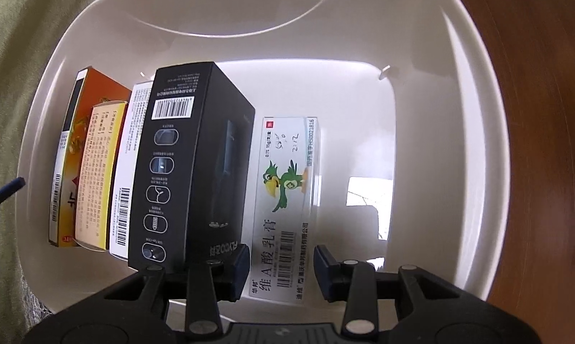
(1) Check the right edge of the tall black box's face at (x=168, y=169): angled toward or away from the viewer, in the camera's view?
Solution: Toward.
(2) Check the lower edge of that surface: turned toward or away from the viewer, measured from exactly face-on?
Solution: Toward.
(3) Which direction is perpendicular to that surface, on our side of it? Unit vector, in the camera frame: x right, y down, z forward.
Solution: x=-0.19, y=-0.14, z=-0.97
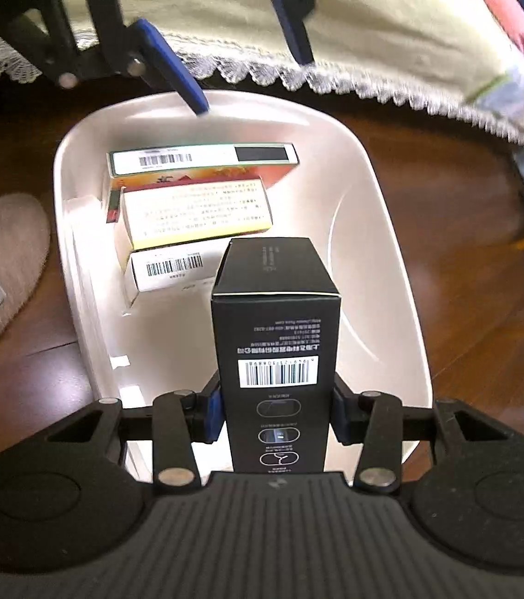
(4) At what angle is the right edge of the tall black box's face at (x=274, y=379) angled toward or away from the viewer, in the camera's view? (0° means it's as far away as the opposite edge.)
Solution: 4 degrees away.
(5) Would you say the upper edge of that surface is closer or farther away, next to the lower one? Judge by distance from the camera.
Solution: Closer.
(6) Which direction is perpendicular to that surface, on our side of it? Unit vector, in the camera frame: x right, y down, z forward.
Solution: x=0.02, y=0.35, z=-0.94
